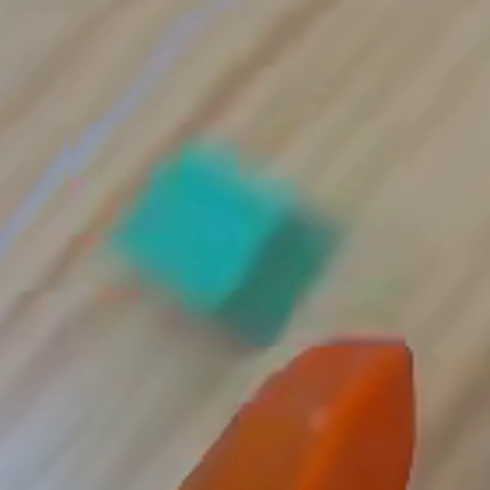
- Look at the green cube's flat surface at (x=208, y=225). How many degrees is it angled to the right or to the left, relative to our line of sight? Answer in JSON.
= {"direction": "left", "degrees": 25}
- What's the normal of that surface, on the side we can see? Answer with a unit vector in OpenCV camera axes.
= x=-0.38, y=-0.30, z=-0.88
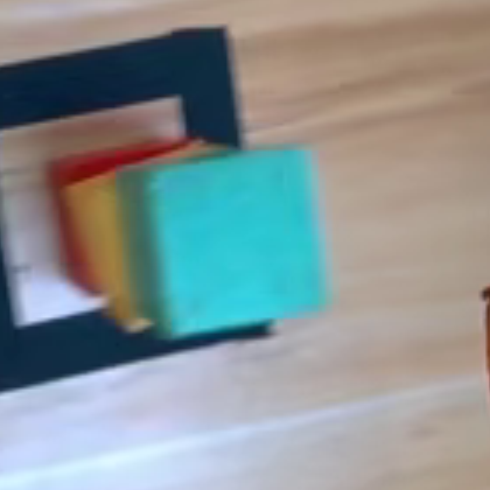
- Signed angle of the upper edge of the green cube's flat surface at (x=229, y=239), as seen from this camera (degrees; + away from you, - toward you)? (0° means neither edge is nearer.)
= -5
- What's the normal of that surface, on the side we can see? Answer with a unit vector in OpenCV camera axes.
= x=0.31, y=0.09, z=-0.94
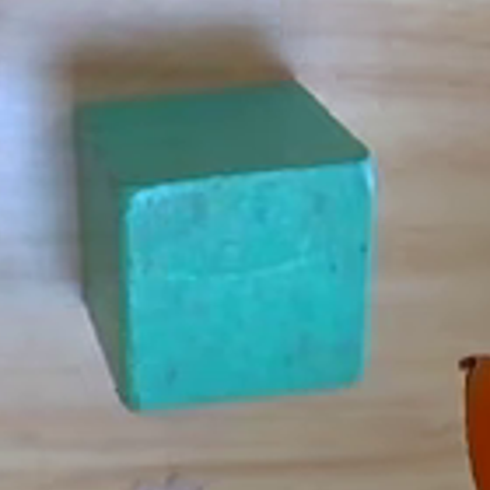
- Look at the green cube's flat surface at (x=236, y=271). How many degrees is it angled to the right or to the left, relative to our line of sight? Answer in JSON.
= {"direction": "right", "degrees": 15}
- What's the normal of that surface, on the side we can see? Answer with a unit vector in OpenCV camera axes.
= x=0.25, y=0.39, z=-0.89
